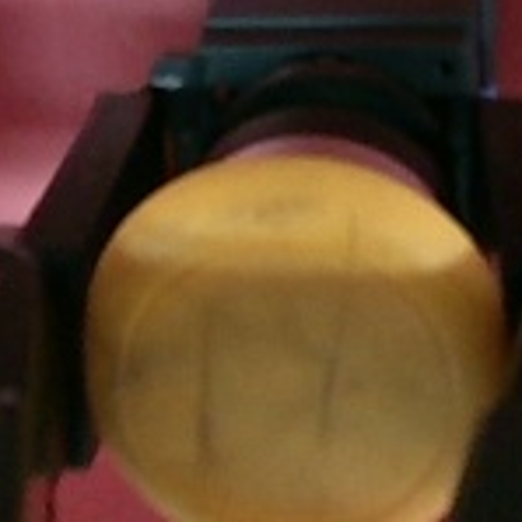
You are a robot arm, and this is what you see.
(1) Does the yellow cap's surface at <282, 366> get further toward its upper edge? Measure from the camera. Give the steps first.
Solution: Normal (right, down, forward): x=-0.17, y=0.44, z=-0.88
Result: nope
